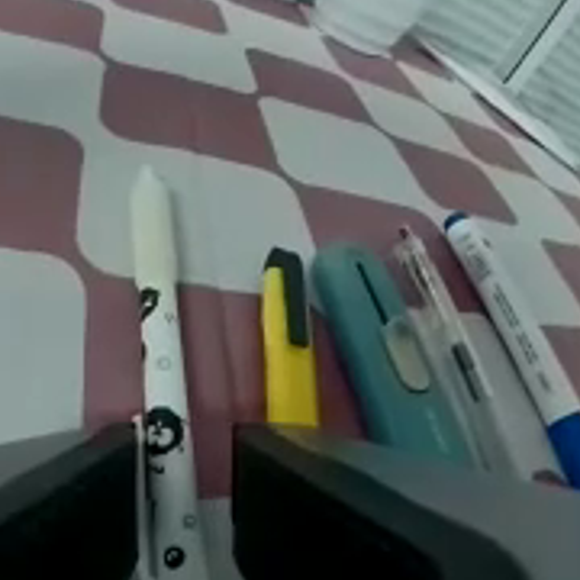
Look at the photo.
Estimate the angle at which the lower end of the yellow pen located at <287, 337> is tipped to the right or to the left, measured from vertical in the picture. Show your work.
Ends: lower <294, 428>; upper <278, 249>
Result: 5° right
